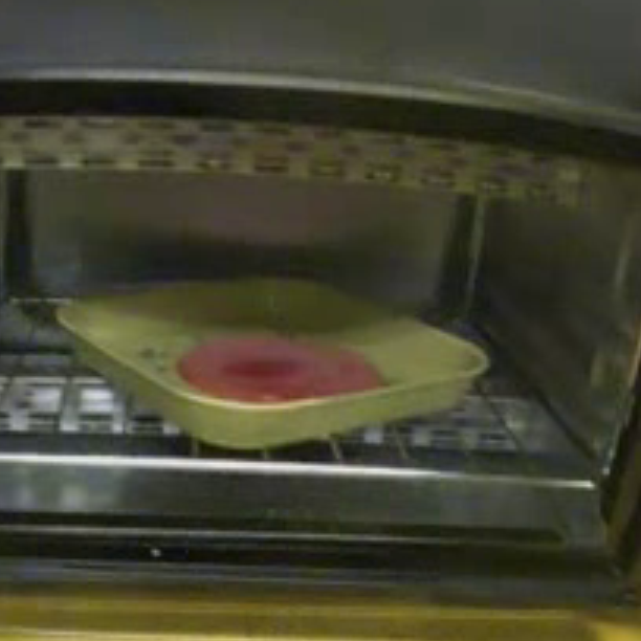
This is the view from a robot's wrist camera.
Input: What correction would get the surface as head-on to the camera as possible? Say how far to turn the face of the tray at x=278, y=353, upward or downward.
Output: turn it 68° downward
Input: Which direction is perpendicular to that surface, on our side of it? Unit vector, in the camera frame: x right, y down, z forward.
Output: [0.07, -0.94, -0.34]
